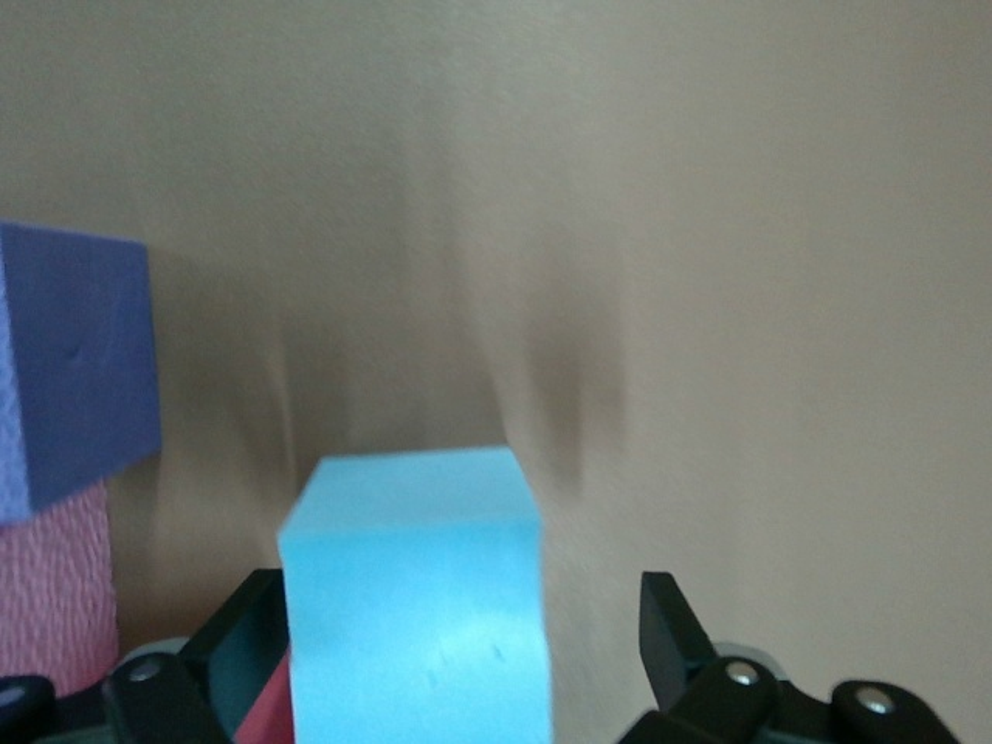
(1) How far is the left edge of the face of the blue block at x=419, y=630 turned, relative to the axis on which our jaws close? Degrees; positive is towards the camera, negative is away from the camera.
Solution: 8
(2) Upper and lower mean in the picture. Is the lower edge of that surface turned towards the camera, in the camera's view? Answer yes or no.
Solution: no
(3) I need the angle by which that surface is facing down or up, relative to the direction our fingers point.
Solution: 4 deg down
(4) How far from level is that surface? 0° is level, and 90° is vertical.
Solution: 2 deg
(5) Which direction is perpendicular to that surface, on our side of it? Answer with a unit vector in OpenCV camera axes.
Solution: (0.13, 0.14, -0.98)
